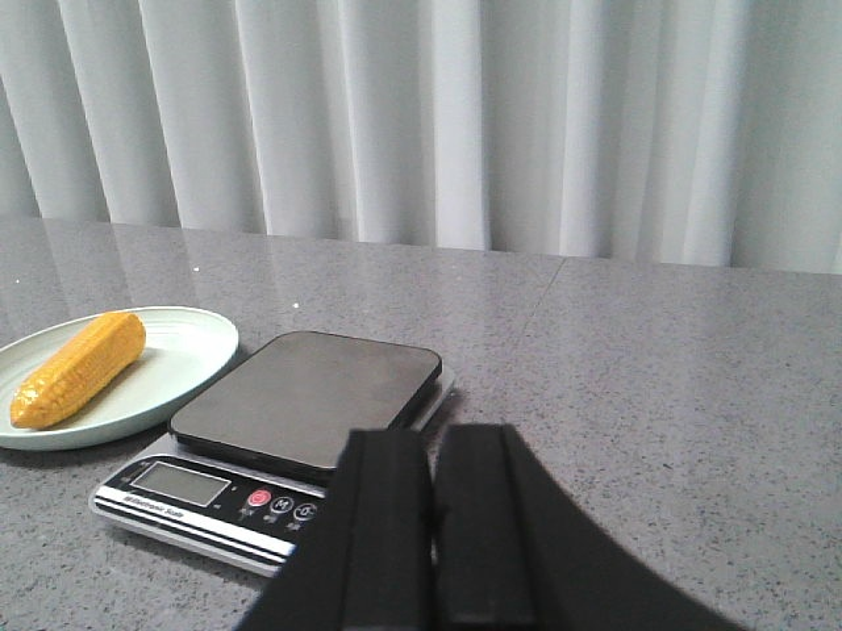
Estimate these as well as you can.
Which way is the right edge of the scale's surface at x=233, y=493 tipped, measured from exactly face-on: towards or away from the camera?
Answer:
Towards.
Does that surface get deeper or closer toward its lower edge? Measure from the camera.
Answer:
Closer.
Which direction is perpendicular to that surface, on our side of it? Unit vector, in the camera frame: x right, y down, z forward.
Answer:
[-0.09, -0.84, -0.53]
